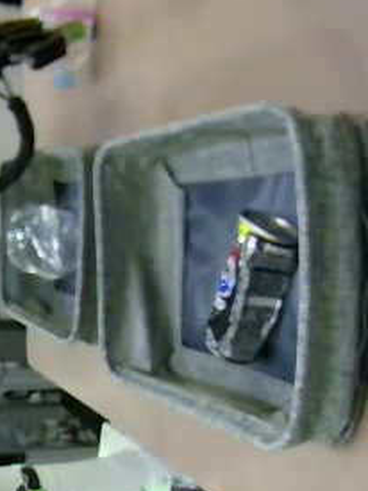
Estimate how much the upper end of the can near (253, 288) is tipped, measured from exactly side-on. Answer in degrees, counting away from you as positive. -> -23
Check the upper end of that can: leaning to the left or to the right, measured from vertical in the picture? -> Right.
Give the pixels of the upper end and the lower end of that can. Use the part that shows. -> (278, 216) and (226, 359)
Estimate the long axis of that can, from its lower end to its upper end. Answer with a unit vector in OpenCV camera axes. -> x=0.29, y=-0.88, z=-0.37
